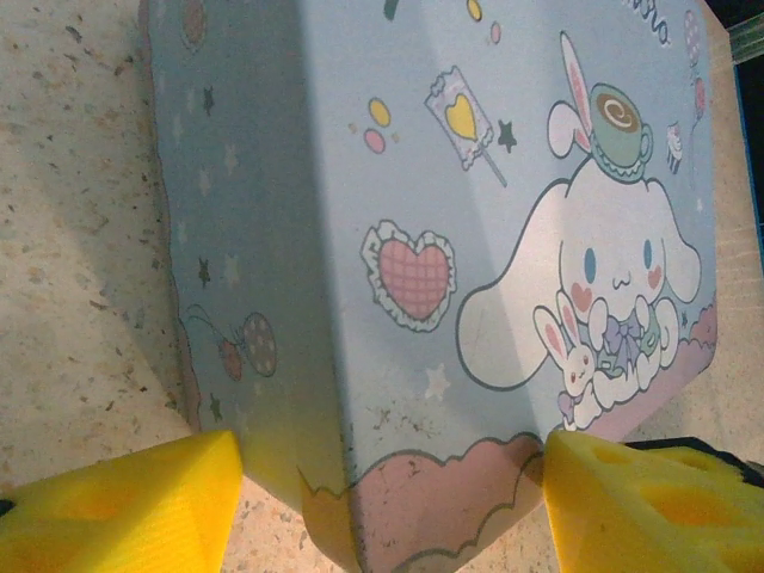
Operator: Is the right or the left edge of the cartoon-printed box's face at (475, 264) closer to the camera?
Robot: the left edge
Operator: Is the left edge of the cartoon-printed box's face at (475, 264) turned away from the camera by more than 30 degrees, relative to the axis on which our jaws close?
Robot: no
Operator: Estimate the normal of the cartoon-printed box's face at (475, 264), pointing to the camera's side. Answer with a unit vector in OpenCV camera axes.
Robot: (0.63, -0.04, -0.78)
